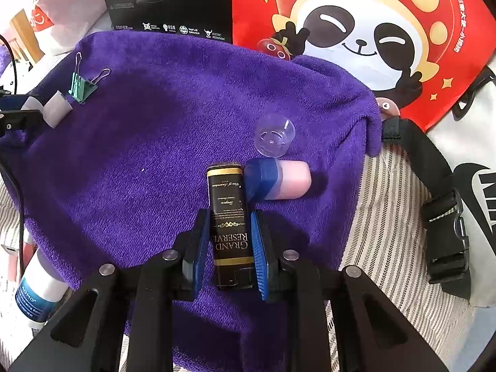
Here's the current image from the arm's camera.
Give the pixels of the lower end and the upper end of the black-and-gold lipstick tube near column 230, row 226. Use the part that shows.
column 237, row 289 and column 225, row 163
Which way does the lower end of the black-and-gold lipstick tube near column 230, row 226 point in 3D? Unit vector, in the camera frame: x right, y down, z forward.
x=0.12, y=0.94, z=-0.31
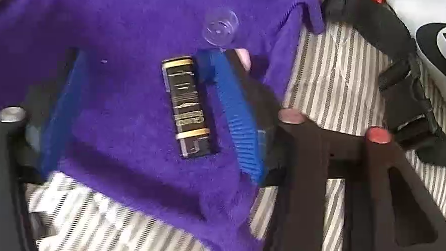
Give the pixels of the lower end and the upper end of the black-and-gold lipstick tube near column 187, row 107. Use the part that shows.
column 198, row 157 and column 175, row 57
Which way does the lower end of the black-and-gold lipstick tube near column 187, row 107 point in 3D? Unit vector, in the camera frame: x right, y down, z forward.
x=0.26, y=0.96, z=-0.15
